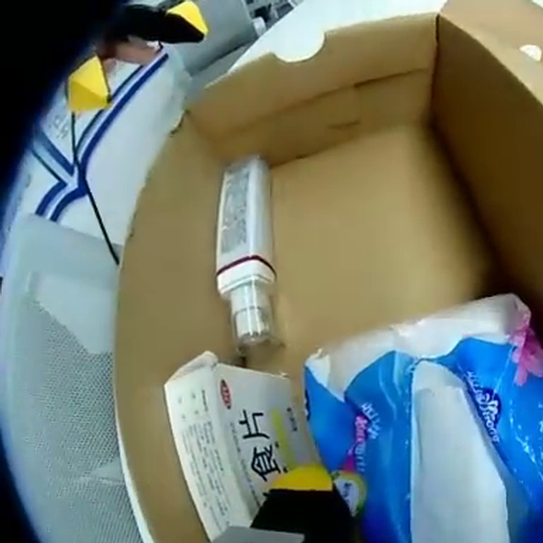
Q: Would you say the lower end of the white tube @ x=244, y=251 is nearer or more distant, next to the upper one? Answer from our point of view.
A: Nearer
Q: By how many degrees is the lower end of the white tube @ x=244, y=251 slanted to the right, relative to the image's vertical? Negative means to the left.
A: 3
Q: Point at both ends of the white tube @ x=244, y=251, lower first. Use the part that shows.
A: x=255, y=344 and x=246, y=158
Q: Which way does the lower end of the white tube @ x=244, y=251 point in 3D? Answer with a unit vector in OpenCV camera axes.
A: x=0.14, y=0.89, z=-0.43
